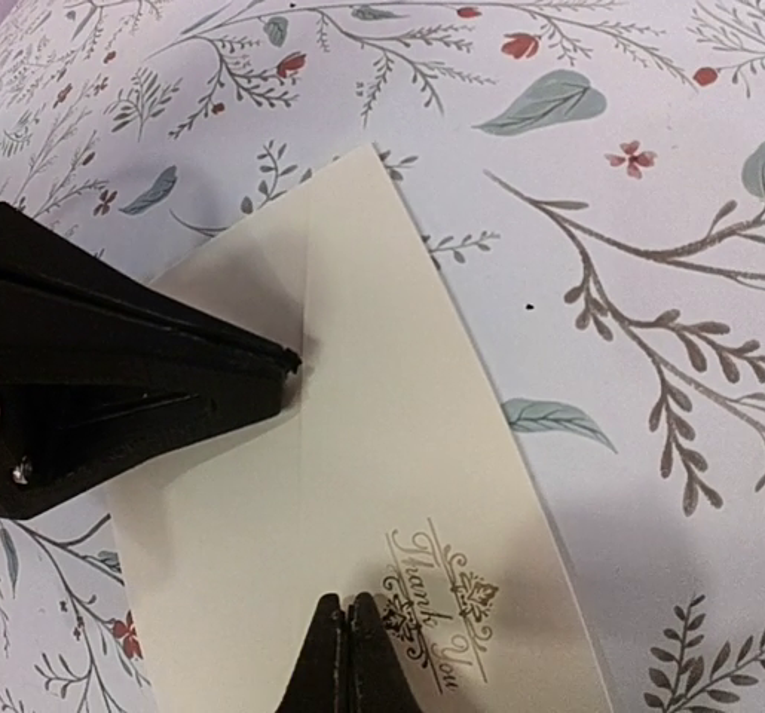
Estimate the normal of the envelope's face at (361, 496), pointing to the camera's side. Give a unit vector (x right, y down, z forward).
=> [-0.34, -0.27, -0.90]
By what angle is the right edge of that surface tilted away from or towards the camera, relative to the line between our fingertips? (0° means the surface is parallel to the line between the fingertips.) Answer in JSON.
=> {"direction": "towards", "degrees": 23}
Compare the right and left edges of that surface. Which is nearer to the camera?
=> right
